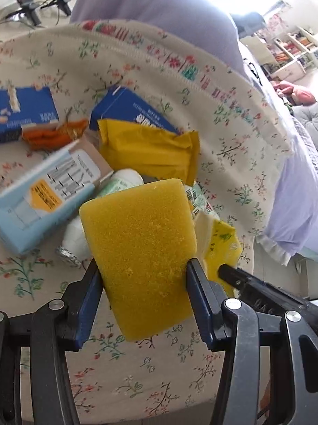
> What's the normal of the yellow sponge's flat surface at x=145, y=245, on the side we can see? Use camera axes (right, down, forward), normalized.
[0.23, -0.01, -0.97]
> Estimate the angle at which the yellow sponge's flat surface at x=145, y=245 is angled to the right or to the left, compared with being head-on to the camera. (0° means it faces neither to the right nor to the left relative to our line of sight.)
Right by 10°.
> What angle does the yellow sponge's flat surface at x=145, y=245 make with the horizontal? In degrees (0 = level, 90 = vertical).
31°.
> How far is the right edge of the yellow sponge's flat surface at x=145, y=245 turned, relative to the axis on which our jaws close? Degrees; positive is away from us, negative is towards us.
9
